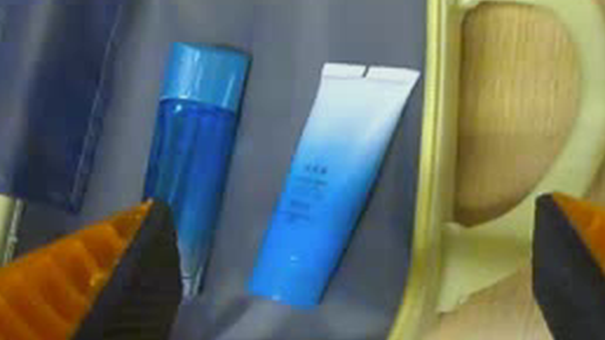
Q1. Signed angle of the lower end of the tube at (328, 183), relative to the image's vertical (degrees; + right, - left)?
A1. -22

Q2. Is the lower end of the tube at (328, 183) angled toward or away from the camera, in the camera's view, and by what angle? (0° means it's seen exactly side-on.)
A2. Toward the camera by 7°

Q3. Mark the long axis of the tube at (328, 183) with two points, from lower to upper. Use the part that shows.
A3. (277, 305) and (376, 59)

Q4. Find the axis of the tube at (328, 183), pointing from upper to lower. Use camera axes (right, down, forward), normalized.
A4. (-0.33, 0.93, -0.12)

